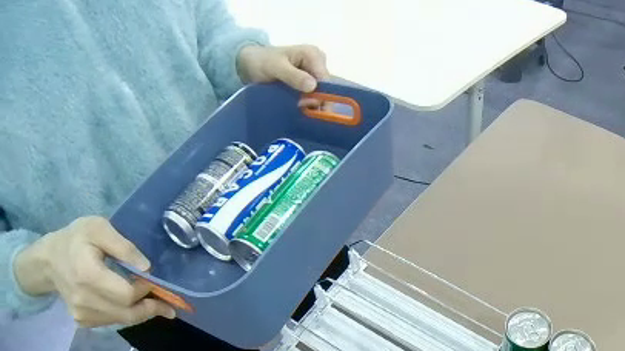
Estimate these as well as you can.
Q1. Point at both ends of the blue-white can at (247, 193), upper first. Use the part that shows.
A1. (296, 142) and (201, 245)

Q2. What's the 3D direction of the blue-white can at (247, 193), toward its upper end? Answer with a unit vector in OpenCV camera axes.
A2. x=0.60, y=-0.64, z=0.48

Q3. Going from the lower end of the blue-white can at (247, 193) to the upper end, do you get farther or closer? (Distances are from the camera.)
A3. farther

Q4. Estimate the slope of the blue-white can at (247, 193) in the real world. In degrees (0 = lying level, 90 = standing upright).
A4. 3°

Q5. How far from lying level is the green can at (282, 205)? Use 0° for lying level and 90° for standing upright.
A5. 3°

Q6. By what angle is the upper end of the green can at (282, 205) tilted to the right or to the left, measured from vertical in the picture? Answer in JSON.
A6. {"direction": "right", "degrees": 40}

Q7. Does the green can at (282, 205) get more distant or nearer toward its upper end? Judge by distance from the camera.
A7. more distant

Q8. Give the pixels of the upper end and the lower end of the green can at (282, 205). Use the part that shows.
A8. (330, 150) and (236, 262)

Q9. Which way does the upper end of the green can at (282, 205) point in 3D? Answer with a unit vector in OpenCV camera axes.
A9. x=0.57, y=-0.66, z=0.49

